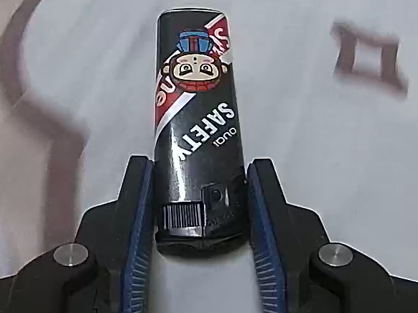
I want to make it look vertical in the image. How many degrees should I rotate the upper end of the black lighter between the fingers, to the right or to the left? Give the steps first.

Ends: upper <189, 8>; lower <203, 256>
Result: Turn it to the right by 3°.

